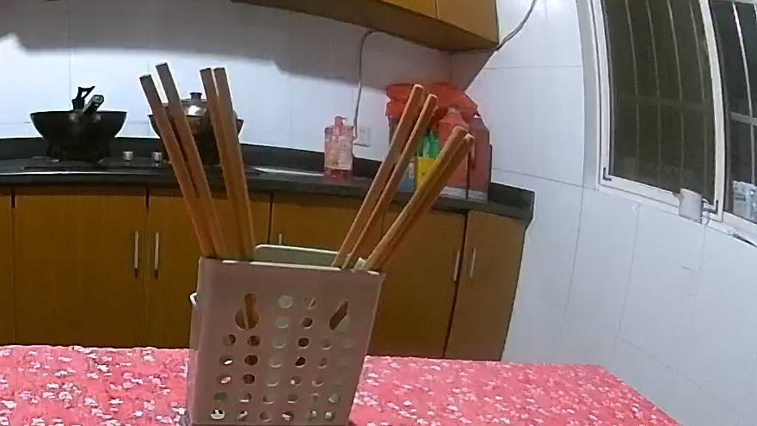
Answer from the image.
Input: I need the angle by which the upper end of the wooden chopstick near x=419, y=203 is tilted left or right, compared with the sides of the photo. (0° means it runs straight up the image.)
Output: 36 deg right
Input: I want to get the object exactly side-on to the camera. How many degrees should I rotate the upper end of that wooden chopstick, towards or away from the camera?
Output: turn it 5 deg away from the camera
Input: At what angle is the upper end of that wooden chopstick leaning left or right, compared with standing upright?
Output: 29 deg right
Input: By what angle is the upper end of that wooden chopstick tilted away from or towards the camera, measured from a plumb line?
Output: 3 deg towards the camera
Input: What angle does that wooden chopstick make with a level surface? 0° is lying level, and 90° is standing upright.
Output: 61 deg
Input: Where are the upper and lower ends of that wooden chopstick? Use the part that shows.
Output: x=468, y=131 and x=366, y=274
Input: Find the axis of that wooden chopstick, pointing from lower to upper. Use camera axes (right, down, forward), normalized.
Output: [0.61, -0.78, -0.15]
